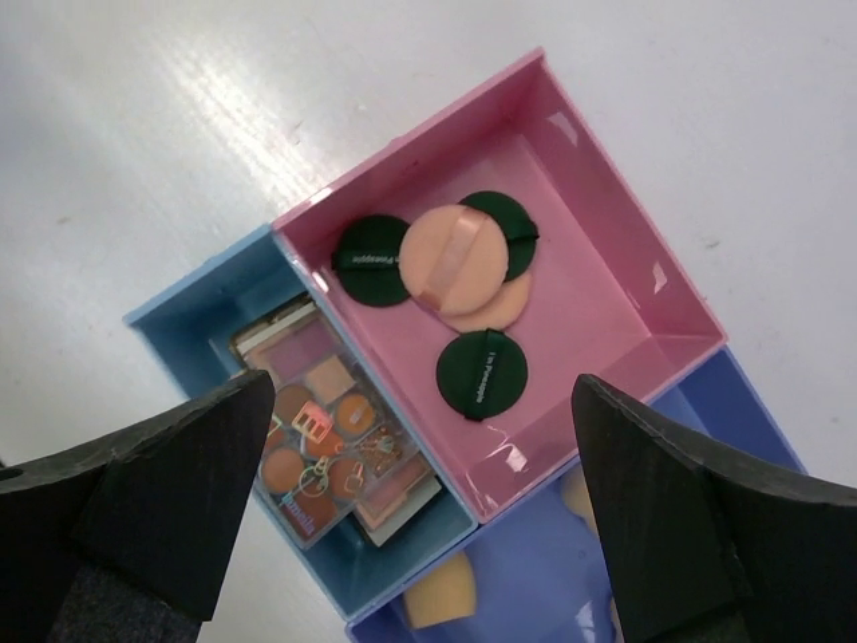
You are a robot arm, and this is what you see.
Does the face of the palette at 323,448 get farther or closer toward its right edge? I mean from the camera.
Farther.
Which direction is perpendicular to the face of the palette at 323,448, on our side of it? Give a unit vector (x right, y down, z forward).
x=0.42, y=-0.27, z=-0.87
